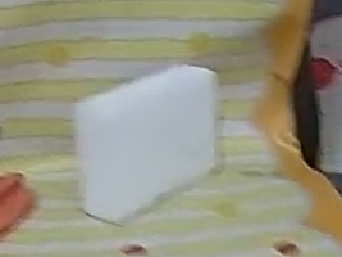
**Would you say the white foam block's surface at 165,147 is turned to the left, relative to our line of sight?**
No.

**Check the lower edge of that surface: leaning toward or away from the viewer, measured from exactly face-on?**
Away.

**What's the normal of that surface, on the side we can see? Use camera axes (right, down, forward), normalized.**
(0.76, 0.14, -0.64)

